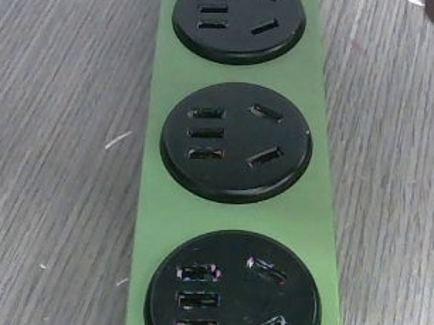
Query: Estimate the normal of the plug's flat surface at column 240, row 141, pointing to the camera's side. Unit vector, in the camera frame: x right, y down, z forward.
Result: x=0.01, y=-0.64, z=-0.77
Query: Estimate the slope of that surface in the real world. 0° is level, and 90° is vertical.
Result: 2 deg.
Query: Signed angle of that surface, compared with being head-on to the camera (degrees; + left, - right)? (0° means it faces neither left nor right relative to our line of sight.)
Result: -3
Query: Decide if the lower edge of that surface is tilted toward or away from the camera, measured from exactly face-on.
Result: Toward the camera.
